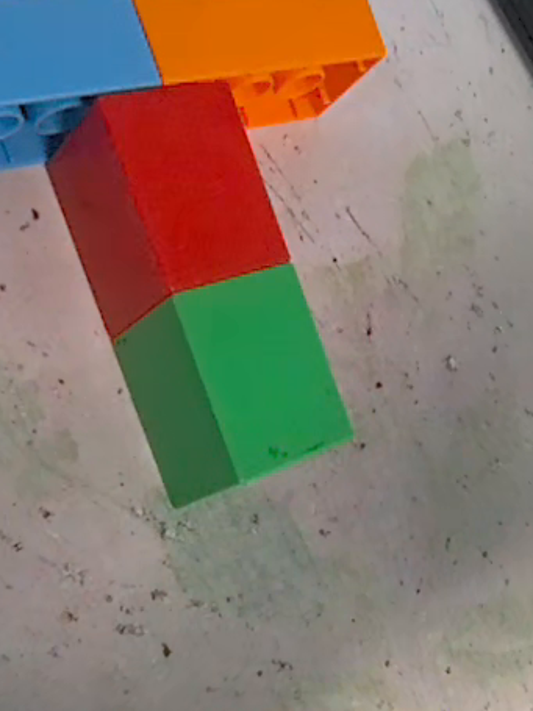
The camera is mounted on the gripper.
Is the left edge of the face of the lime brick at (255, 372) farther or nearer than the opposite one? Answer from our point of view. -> Nearer
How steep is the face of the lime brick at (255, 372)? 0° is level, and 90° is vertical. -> 2°
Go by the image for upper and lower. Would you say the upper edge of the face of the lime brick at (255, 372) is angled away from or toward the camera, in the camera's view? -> Away from the camera
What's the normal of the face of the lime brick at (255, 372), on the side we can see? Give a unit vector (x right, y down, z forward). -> x=0.47, y=-0.26, z=-0.84
